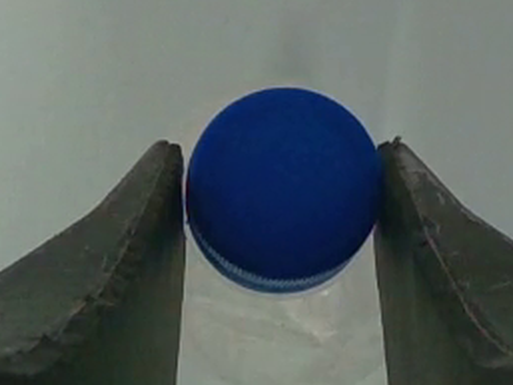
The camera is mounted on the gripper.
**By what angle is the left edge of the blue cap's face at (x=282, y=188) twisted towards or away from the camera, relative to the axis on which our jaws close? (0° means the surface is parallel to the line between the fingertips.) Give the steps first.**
Normal (right, down, forward): (-0.01, -0.27, -0.96)
Line between the fingertips: (1.00, -0.01, -0.05)
Result: 2 degrees towards

